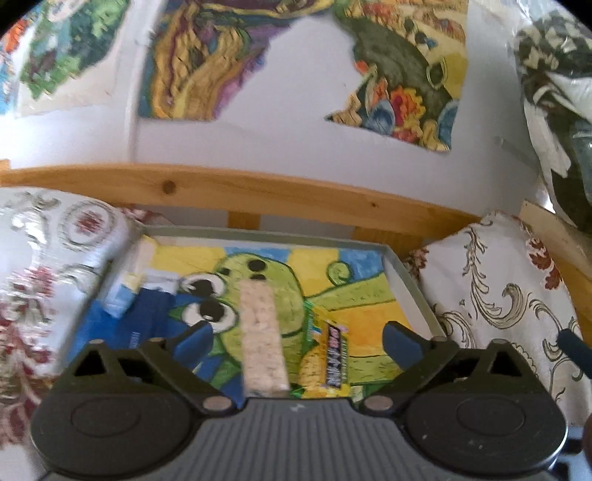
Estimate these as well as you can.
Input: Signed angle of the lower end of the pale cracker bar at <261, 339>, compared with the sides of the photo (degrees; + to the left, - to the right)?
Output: -7
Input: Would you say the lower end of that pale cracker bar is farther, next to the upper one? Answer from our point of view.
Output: No.
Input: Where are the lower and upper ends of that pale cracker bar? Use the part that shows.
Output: <269, 398> and <254, 279>
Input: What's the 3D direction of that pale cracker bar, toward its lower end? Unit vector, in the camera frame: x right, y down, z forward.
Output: (0.18, 0.57, -0.80)
